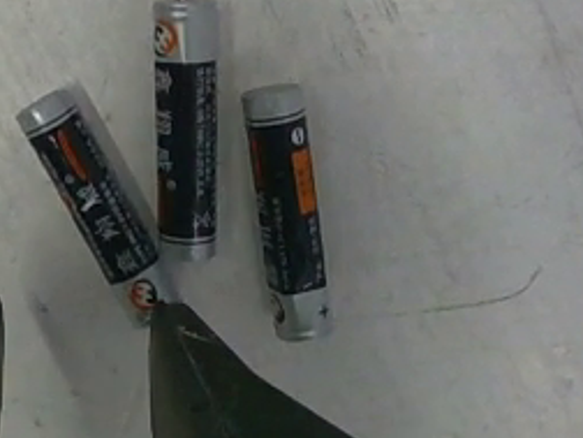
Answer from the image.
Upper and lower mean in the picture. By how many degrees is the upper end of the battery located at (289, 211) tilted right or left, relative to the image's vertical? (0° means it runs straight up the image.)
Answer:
left by 8 deg
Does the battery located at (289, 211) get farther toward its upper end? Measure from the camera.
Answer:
no
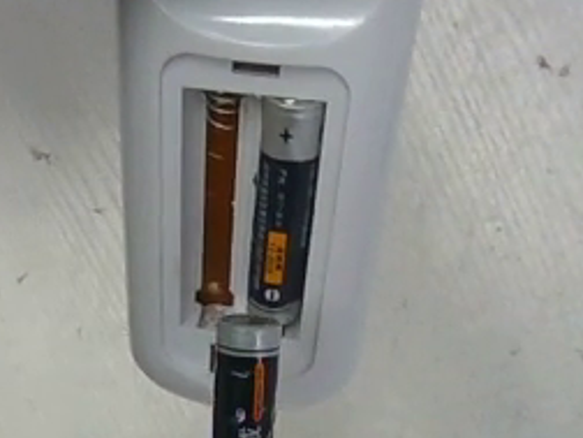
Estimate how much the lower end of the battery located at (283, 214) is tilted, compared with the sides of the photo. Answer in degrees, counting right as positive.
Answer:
-5
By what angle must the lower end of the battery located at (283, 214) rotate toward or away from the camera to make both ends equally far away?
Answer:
turn it toward the camera by 28 deg
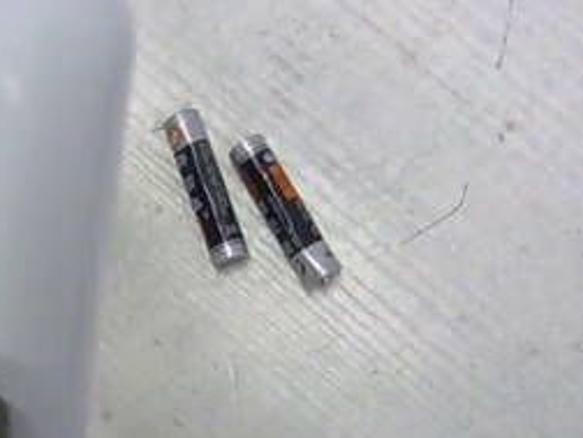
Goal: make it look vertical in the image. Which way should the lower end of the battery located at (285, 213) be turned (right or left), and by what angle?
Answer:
turn it left by 30 deg
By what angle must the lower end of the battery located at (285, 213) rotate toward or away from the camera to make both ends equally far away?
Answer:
turn it away from the camera by 12 deg
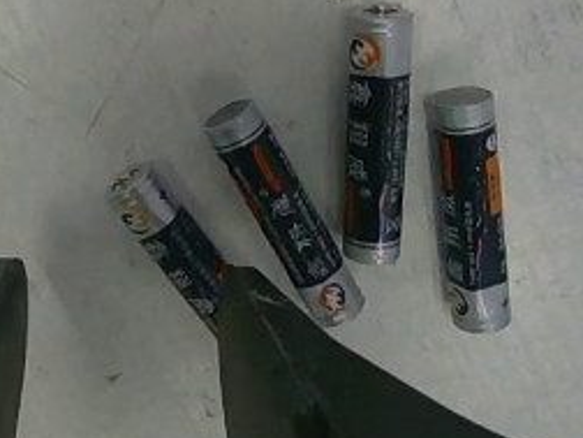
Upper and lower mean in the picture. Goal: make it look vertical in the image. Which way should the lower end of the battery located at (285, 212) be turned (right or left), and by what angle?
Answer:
turn it left by 29 deg
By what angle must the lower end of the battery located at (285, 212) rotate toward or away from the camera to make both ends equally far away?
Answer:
turn it toward the camera by 25 deg
